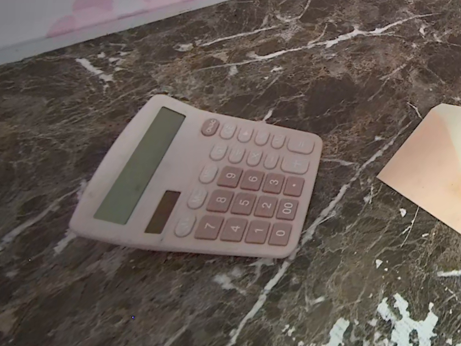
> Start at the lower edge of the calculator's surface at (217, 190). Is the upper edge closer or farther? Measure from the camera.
farther
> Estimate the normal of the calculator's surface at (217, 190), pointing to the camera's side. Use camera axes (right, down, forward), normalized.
(0.00, -0.48, -0.88)
